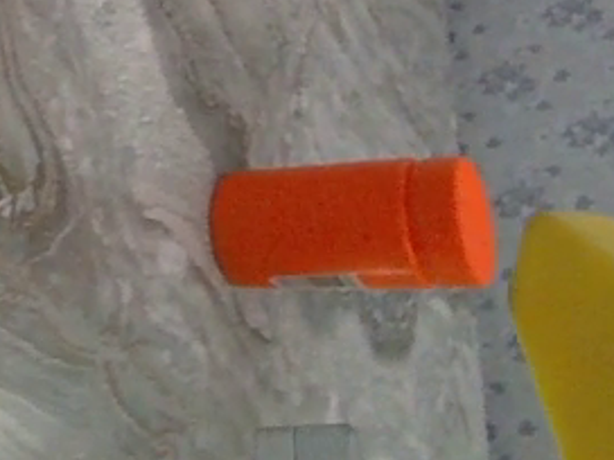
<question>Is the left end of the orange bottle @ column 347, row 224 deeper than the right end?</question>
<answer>Yes</answer>
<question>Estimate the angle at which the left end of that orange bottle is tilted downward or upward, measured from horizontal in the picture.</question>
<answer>1° downward</answer>
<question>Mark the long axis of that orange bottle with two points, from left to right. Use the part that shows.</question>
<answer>column 212, row 225 and column 493, row 222</answer>
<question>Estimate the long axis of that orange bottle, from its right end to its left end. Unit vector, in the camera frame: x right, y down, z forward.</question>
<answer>x=-0.90, y=0.04, z=0.42</answer>
